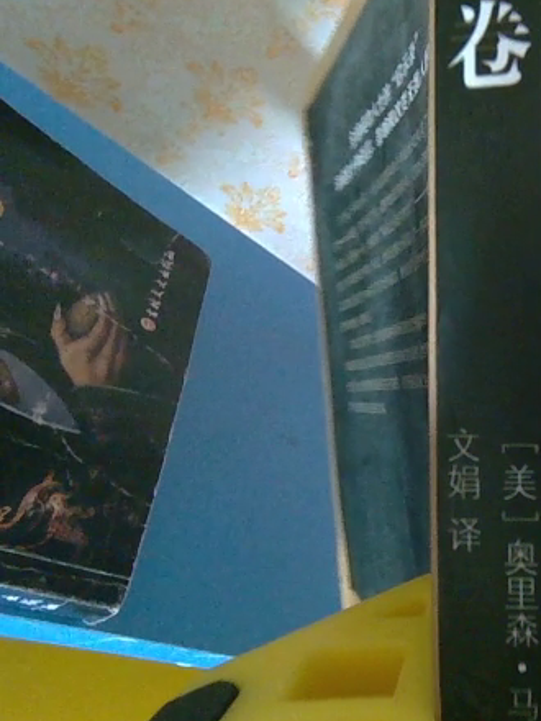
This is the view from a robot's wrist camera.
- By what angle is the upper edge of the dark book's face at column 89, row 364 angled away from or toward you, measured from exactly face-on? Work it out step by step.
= Normal (right, down, forward): x=0.63, y=-0.45, z=-0.64
Result: 30° away
